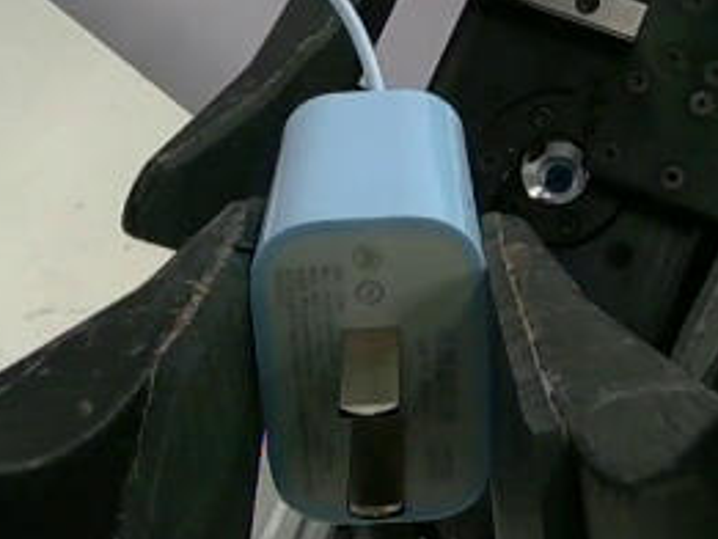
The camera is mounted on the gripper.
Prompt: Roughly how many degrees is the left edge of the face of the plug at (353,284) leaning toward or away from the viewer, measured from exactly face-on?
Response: 2 degrees away.

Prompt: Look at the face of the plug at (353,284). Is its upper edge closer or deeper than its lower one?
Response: Closer.

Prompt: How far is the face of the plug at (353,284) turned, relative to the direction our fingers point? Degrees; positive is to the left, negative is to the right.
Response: -2

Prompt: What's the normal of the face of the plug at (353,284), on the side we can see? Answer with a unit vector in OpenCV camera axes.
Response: x=-0.03, y=0.44, z=-0.90

